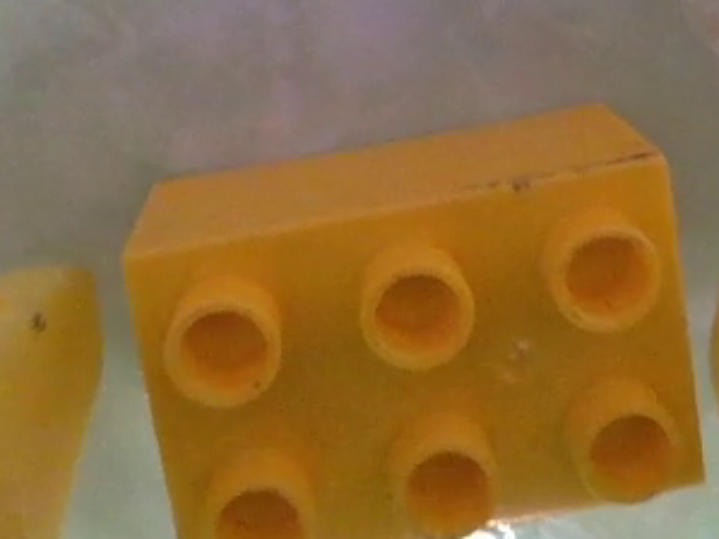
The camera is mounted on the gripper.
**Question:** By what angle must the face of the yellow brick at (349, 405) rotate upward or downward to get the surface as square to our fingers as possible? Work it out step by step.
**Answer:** Normal (right, down, forward): [0.04, 0.38, -0.92]
Fingers: [0.05, -0.73, 0.68]
Result: Turn it 25 degrees down

